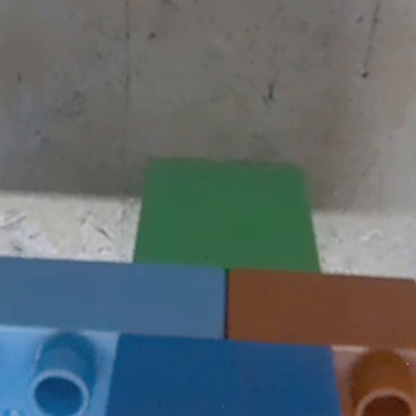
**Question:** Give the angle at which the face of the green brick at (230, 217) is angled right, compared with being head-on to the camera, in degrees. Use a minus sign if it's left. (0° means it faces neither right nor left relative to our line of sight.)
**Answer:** 6

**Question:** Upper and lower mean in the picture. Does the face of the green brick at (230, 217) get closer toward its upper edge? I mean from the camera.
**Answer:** no

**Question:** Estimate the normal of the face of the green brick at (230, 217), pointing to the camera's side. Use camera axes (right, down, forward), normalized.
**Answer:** (0.04, -0.87, -0.50)

